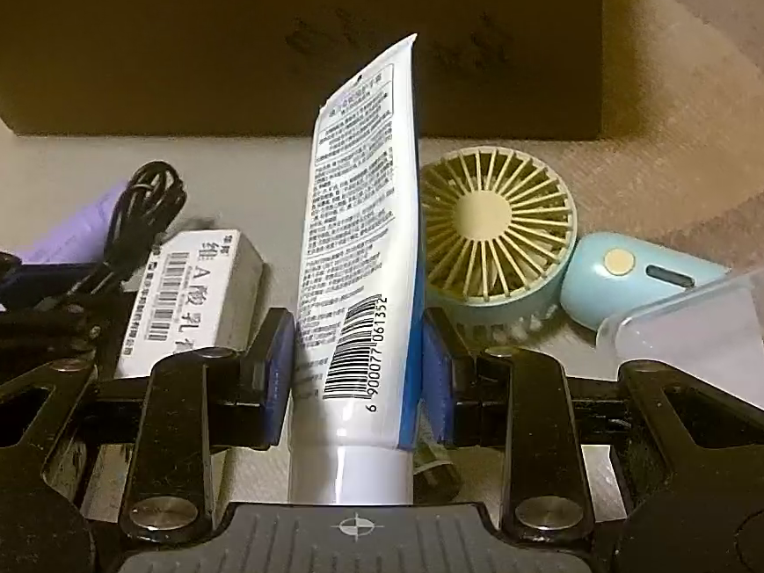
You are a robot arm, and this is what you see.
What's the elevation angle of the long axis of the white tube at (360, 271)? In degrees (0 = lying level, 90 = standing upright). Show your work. Ends: upper (371, 33); lower (348, 507)
Axis, lower to upper (right, down, forward): (0.02, -0.87, 0.50)
Up: (-0.22, -0.48, -0.85)
Result: 1°
